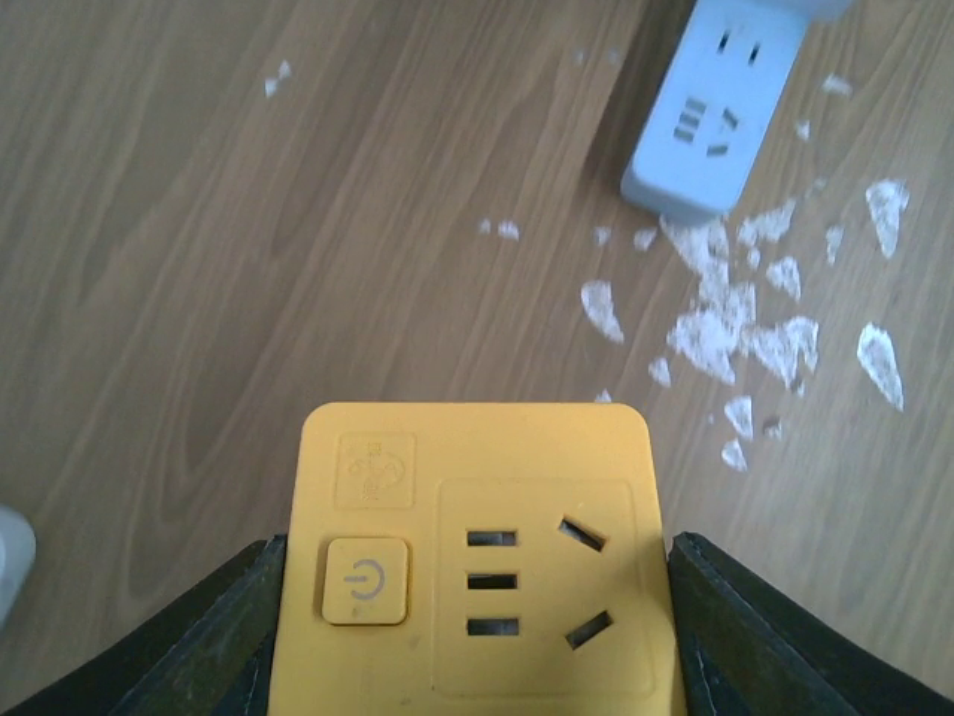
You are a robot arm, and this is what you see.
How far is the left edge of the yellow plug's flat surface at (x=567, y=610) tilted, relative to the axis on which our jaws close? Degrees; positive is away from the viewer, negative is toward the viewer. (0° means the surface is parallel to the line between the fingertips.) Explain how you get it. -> Normal (right, down, forward): x=0.04, y=-0.47, z=-0.88
Line between the fingertips: x=1.00, y=-0.01, z=0.00
Result: -3
